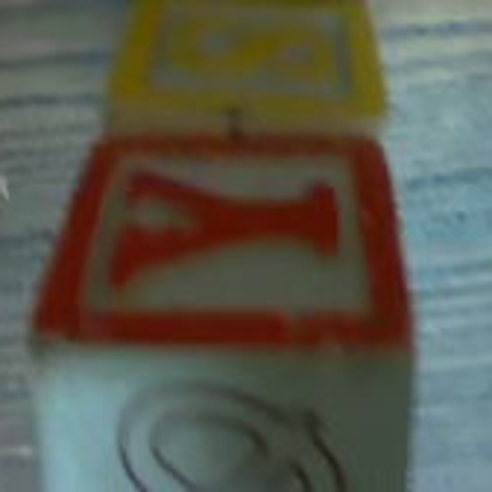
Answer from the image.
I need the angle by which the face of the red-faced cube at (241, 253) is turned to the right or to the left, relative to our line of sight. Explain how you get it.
Normal (right, down, forward): (0.02, -0.76, -0.65)
Result: Right by 1°.
